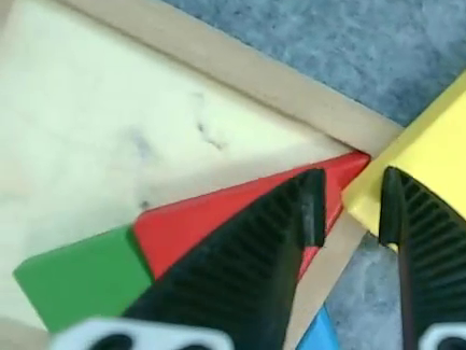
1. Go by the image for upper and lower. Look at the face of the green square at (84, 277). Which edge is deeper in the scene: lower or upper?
The lower edge
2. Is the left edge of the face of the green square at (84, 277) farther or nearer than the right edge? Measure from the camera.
Farther
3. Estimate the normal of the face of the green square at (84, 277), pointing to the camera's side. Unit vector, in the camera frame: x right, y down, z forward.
[-0.20, 0.40, -0.90]
